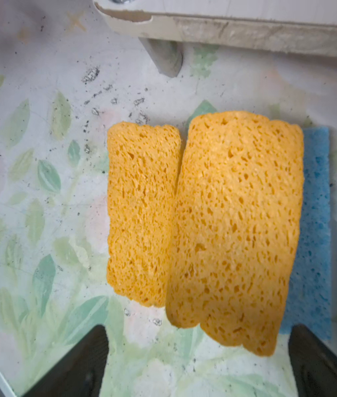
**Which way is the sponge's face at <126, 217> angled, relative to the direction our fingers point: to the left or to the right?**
to the left

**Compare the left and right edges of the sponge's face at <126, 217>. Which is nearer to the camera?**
the right edge

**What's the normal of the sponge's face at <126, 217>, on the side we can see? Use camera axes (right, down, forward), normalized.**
[-0.28, -0.15, -0.95]

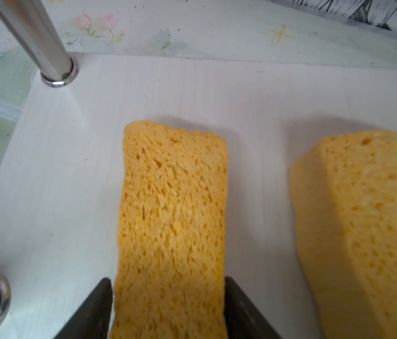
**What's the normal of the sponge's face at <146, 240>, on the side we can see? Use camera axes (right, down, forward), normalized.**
[0.11, -0.37, -0.92]

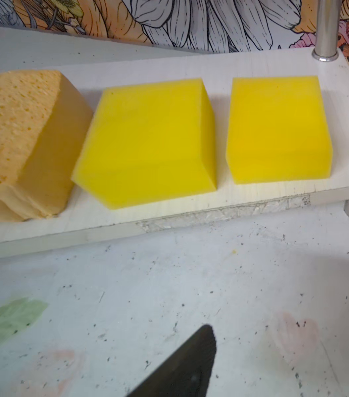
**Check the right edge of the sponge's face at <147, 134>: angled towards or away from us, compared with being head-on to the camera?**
towards us

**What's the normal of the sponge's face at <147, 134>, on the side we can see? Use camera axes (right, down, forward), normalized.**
[-0.41, -0.54, -0.73]

